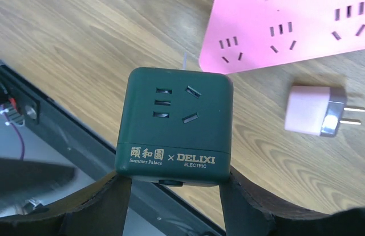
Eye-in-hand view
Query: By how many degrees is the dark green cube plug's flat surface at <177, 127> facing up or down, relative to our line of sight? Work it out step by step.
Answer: Normal (right, down, forward): [0.02, -0.31, -0.95]
Result: Up by 15°
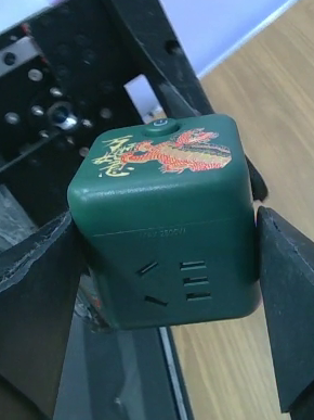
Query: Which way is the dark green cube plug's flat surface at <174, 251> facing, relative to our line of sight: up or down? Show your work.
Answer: Normal (right, down, forward): [-0.07, 0.52, -0.85]
Result: Down
